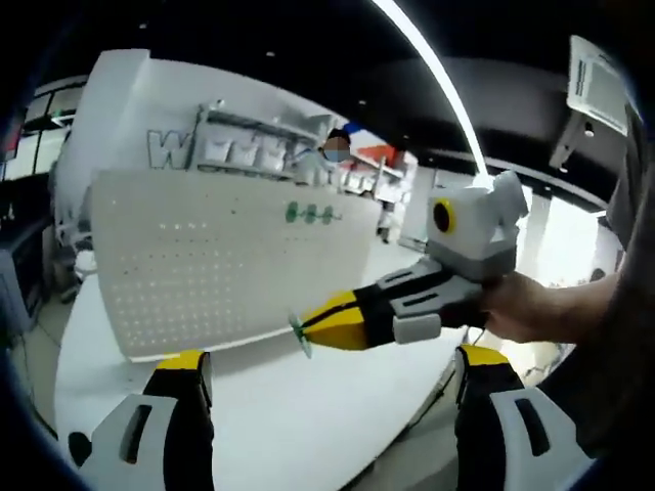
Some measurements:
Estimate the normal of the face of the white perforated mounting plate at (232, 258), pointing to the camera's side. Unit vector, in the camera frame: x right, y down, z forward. x=0.66, y=0.31, z=-0.68
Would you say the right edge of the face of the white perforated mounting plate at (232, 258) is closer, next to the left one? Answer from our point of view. No.
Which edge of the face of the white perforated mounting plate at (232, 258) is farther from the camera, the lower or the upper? Lower.
